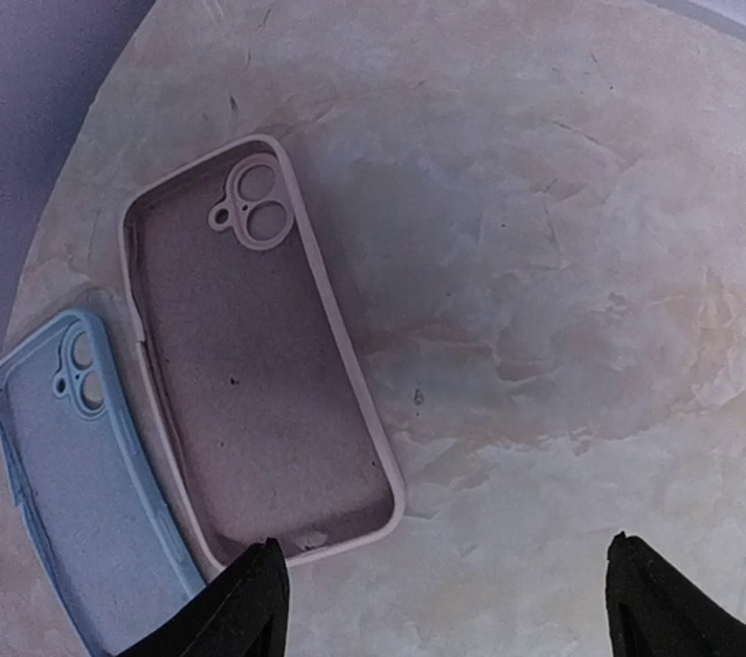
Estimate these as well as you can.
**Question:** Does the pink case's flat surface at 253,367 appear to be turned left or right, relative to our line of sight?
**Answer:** Left

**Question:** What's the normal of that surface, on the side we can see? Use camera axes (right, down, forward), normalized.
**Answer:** x=-0.14, y=-0.14, z=-0.98

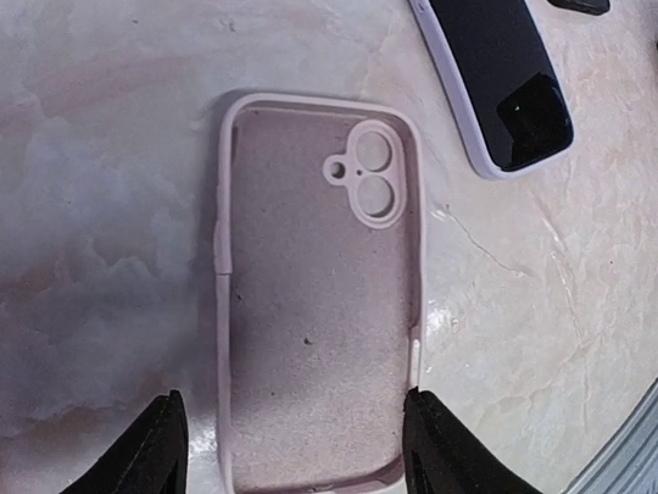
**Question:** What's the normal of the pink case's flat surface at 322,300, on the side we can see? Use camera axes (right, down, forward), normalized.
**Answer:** x=0.36, y=-0.01, z=-0.93

